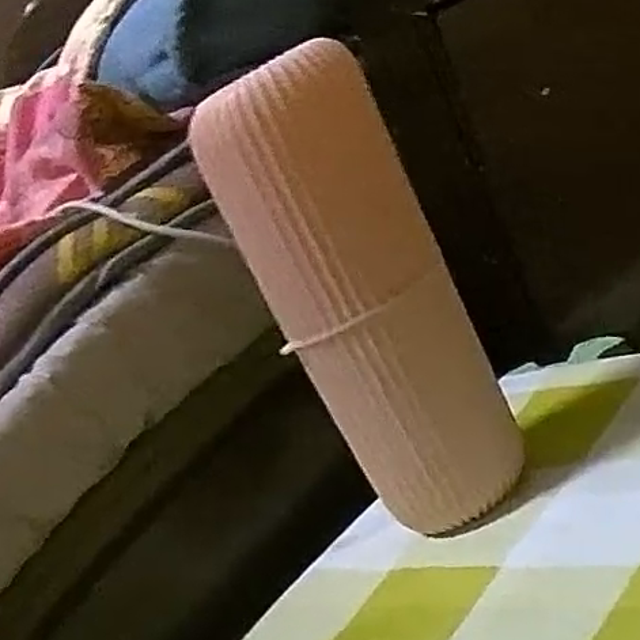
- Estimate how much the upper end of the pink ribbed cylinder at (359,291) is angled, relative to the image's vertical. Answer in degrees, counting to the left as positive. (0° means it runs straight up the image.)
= 26
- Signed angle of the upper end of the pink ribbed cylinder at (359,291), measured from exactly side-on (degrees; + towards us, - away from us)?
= 13
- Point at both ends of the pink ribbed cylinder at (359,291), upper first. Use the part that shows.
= (257,68) and (475,517)
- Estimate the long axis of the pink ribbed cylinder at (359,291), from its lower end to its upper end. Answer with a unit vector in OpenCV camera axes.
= x=-0.48, y=-0.85, z=-0.21
